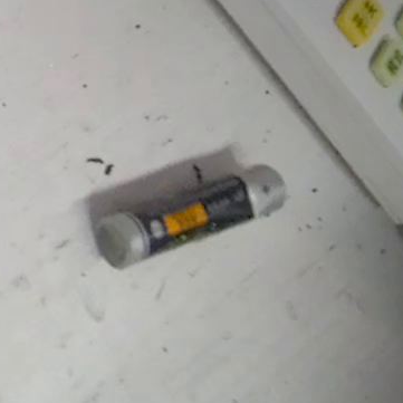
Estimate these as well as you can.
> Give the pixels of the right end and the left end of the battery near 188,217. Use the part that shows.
284,182 and 99,250
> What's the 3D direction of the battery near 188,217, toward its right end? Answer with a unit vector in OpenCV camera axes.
(0.66, -0.26, 0.71)
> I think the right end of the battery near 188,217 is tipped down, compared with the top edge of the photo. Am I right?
no
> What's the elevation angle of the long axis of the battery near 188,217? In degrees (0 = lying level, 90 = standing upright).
0°
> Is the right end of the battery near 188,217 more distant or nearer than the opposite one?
more distant
